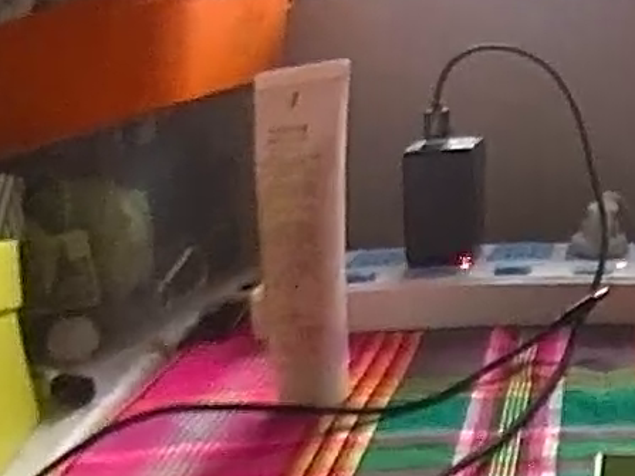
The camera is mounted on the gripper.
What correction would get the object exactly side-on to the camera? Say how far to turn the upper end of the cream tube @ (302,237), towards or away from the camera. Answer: turn it 7 degrees away from the camera
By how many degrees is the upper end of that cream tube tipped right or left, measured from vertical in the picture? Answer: 2 degrees left
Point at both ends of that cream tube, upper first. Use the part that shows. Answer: (301,65) and (316,409)
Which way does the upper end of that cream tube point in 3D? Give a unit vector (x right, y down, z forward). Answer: [-0.10, -0.99, -0.11]
